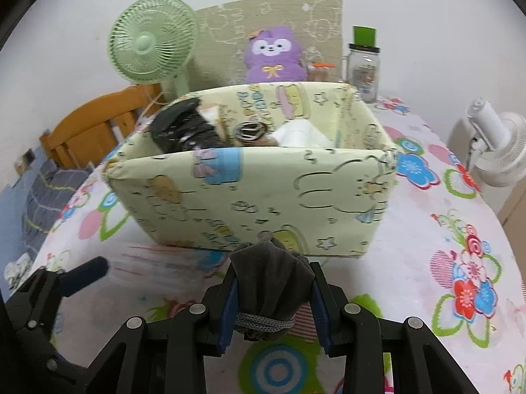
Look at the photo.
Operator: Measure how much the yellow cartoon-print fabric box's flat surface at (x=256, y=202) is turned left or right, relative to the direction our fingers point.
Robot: 6° left.
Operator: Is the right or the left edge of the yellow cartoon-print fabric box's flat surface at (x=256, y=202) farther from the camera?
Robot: Left.
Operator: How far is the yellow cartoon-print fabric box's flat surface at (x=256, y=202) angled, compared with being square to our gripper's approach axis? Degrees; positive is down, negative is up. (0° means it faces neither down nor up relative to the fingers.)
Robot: 35
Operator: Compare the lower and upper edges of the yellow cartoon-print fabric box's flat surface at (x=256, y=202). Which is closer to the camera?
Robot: Upper.
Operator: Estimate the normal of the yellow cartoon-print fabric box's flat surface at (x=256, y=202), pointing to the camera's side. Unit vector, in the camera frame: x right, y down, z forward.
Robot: (-0.12, 0.70, -0.70)
